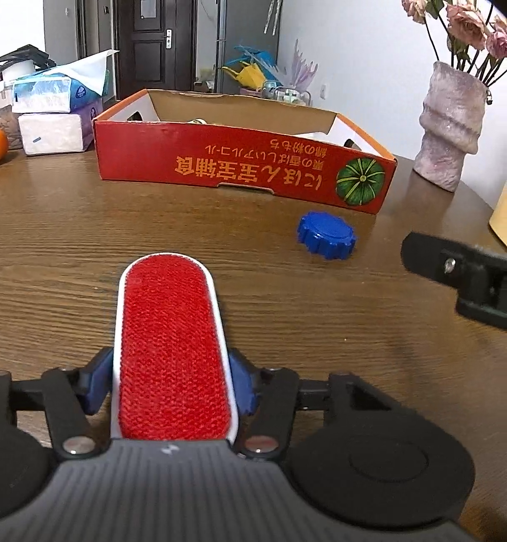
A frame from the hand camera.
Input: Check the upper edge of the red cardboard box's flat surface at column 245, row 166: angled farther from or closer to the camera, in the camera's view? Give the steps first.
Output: Normal (right, down, forward): (0.02, 0.69, -0.72)
Result: closer
